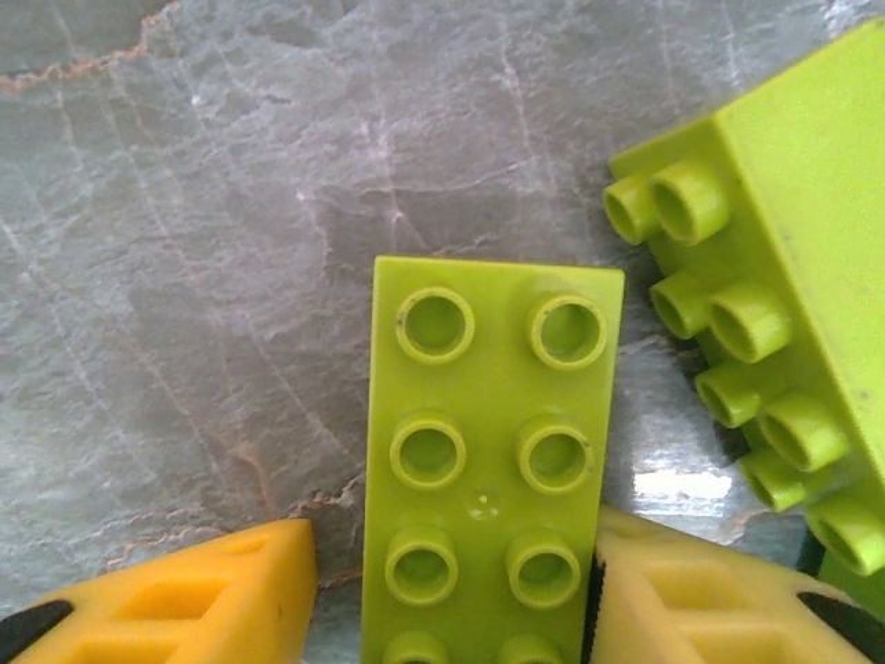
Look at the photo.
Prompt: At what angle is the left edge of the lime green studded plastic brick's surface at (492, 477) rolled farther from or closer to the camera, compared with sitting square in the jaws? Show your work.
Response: Normal (right, down, forward): (0.02, 0.14, -0.99)
Line between the fingertips: (1.00, -0.02, -0.01)
Result: Closer by 2 degrees

